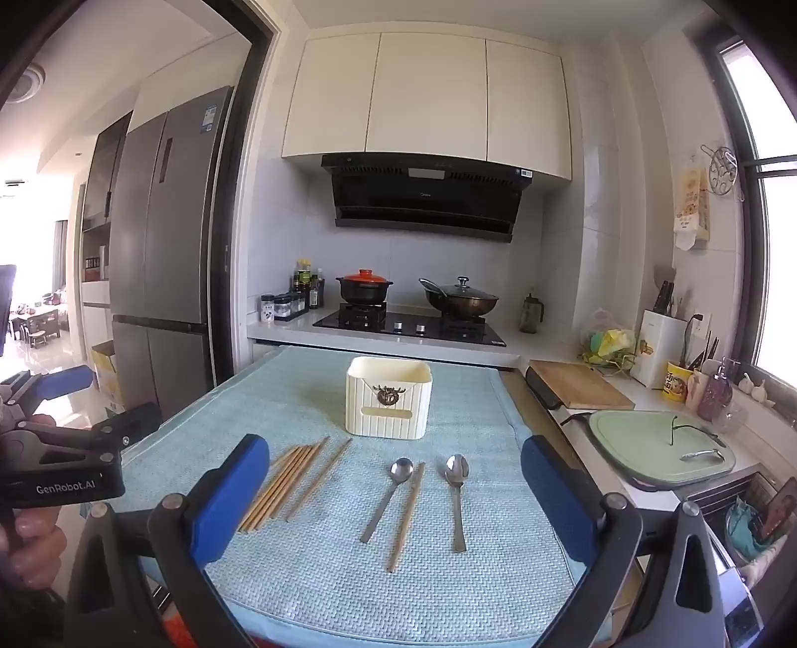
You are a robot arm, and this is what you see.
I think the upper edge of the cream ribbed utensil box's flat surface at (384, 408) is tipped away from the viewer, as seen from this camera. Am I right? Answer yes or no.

No.

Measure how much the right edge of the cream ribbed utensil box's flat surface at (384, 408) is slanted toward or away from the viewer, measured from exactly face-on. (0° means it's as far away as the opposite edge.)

3 degrees toward the viewer.

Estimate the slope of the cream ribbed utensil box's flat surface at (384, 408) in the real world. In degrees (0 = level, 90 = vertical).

90 degrees.

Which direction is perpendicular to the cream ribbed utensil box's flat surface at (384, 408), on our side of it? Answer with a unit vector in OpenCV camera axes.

x=0.00, y=0.21, z=-0.98

